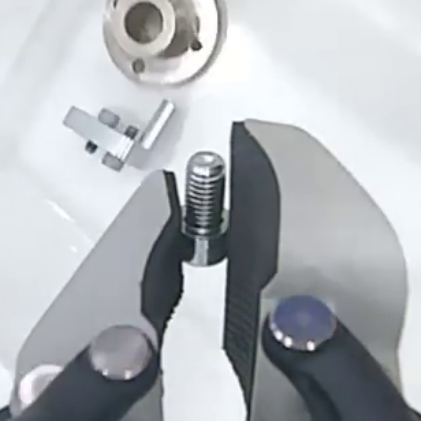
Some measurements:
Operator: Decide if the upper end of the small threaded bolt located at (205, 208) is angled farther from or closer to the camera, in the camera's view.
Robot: closer
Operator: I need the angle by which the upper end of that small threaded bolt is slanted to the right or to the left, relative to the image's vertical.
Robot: 0°
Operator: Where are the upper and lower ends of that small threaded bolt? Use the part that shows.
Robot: (205, 150) and (205, 267)
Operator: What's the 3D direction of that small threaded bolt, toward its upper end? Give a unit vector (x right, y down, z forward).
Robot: (-0.01, -0.97, -0.23)
